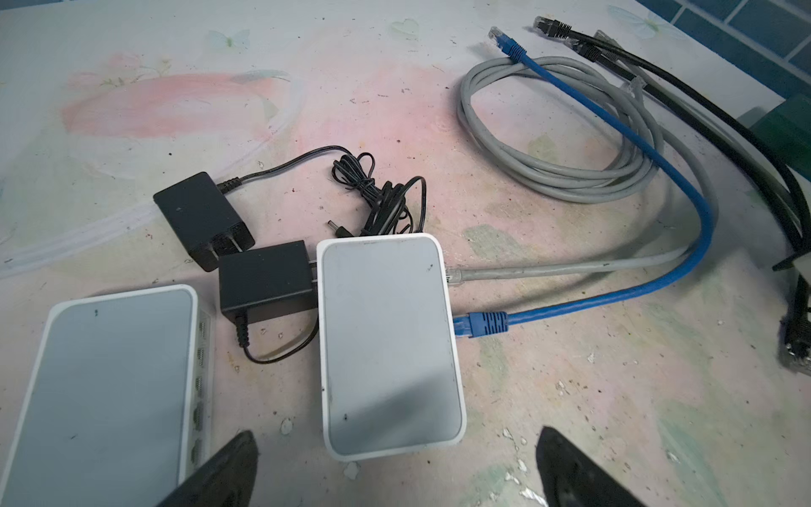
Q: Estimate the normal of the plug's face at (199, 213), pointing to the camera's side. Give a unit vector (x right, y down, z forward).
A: [0.14, -0.52, -0.84]
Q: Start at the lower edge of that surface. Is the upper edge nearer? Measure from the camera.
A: no
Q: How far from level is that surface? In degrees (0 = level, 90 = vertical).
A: 1 deg
